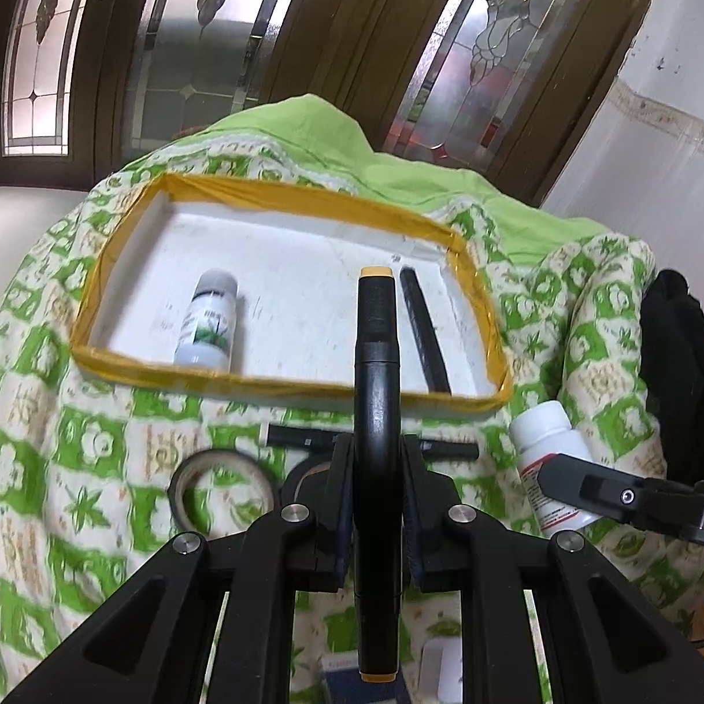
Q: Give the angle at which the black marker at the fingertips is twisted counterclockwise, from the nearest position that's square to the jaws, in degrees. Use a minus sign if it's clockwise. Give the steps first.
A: Ends: upper column 374, row 267; lower column 379, row 682
Axis, lower to upper (right, down, forward): [0.00, -0.97, 0.26]
Fingers: [0.05, -0.27, 0.96]
Result: 1
